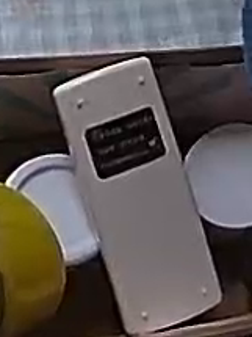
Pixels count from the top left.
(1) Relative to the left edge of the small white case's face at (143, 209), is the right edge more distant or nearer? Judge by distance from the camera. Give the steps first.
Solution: Normal (right, down, forward): [0.17, 0.07, -0.98]
Result: more distant
